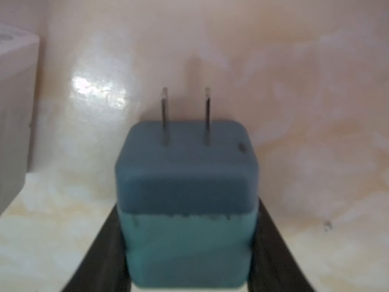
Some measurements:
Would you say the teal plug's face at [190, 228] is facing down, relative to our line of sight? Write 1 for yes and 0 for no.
1
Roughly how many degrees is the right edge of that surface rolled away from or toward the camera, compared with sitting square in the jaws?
toward the camera by 2 degrees
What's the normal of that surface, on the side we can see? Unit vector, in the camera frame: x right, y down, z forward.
x=0.01, y=0.52, z=-0.85
